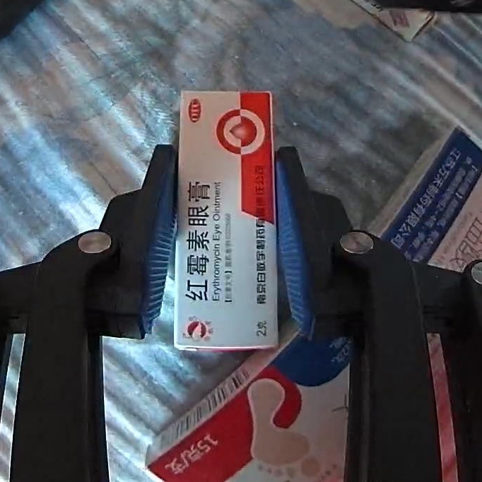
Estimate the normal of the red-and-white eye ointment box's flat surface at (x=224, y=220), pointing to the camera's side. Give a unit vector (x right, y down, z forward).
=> [0.04, 0.01, -1.00]
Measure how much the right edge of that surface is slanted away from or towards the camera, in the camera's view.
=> 0 deg
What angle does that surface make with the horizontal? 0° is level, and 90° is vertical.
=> 8 deg
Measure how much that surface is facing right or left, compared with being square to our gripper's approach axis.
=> 0 deg
